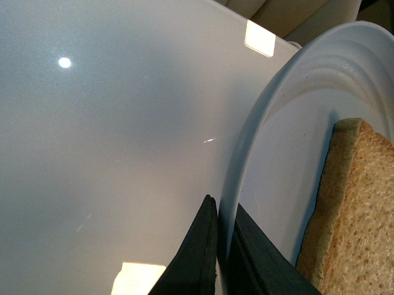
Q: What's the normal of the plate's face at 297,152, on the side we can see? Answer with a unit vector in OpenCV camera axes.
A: (0.51, 0.02, -0.86)
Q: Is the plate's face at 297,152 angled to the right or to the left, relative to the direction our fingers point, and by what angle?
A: 33° right
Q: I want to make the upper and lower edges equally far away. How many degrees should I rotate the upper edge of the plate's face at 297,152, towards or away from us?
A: turn it 4° away from us
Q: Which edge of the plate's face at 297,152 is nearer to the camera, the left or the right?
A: left
